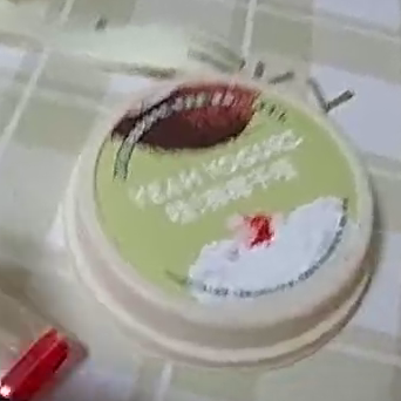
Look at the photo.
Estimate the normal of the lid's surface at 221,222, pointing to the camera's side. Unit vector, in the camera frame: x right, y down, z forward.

x=0.11, y=-0.56, z=-0.82

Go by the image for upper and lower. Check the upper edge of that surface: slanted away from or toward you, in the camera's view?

Away.

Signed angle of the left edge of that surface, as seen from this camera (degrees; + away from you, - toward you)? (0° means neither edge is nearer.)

-10

